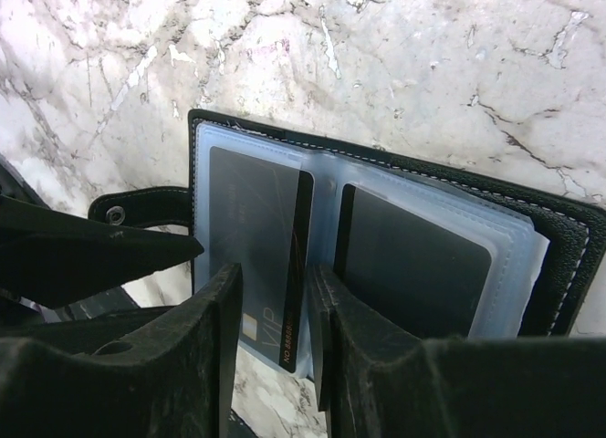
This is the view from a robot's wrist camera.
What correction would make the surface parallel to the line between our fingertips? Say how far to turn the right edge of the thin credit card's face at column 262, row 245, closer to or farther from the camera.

turn it 40° farther from the camera

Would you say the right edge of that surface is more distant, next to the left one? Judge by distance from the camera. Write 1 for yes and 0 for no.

0

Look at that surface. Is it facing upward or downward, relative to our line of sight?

downward

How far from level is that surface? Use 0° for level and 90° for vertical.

1°

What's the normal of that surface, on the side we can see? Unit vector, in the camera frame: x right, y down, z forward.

(-0.62, 0.24, -0.74)

